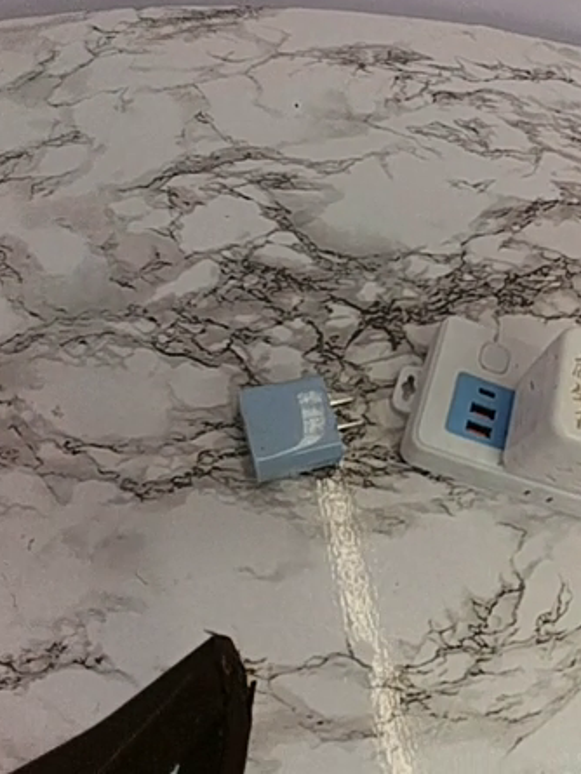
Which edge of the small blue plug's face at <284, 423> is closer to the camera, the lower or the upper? Lower
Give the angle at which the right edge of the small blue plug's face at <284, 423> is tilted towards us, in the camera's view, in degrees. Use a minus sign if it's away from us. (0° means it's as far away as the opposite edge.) -3
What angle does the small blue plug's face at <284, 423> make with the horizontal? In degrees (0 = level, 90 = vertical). 1 deg
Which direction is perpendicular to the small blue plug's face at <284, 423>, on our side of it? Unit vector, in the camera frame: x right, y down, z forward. (0.06, -0.40, -0.91)
